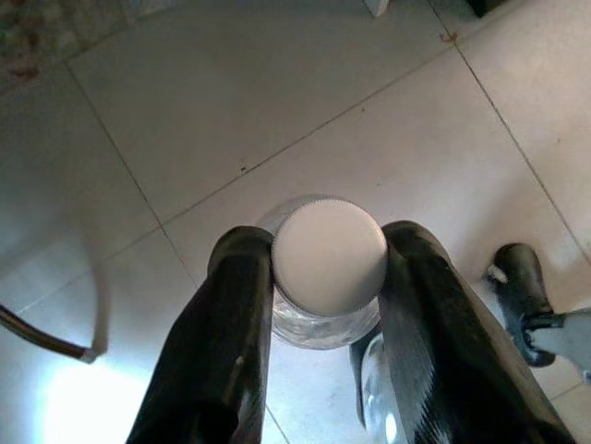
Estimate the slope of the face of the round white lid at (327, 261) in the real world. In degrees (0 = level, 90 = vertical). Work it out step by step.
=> Normal (right, down, forward): [0.00, -0.15, -0.99]
Up: [-0.07, 0.01, -1.00]
Result: 10 deg.
